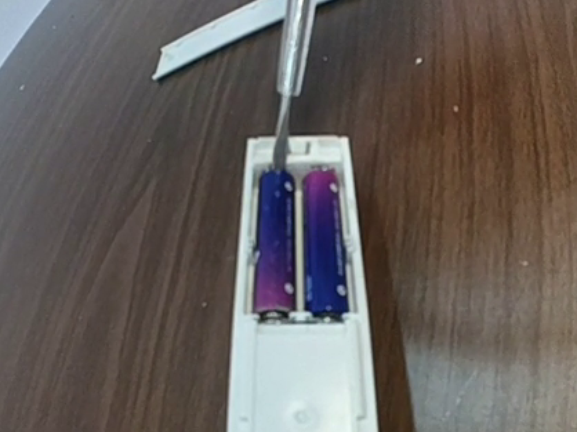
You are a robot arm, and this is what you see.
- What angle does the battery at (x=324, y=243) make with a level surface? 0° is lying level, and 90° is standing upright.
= 5°.
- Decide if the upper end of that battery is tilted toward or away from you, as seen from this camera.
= Away.
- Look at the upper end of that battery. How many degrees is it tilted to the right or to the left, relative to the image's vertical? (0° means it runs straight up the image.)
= Left by 4°.
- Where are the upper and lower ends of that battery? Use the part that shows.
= (x=318, y=169) and (x=329, y=317)
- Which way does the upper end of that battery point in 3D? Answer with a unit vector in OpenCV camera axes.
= x=-0.01, y=-0.77, z=0.64
